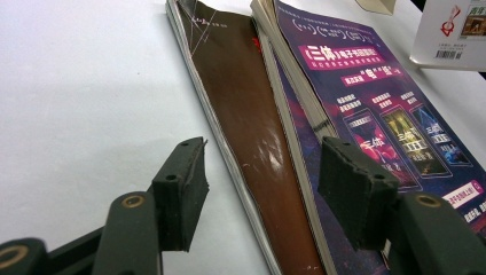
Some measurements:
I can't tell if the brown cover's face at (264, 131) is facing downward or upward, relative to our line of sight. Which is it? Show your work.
Normal (right, down, forward): x=0.44, y=-0.49, z=-0.75
Result: up
